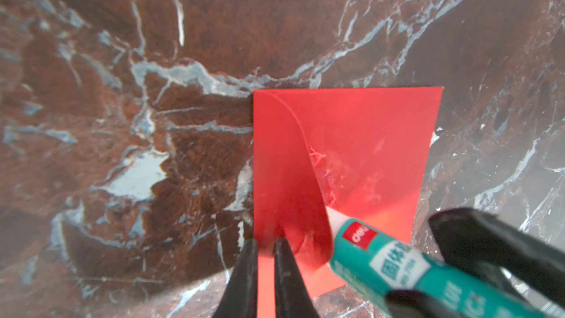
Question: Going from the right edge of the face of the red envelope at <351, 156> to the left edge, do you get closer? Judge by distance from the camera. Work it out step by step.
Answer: Normal (right, down, forward): x=0.43, y=0.31, z=-0.84
Result: yes

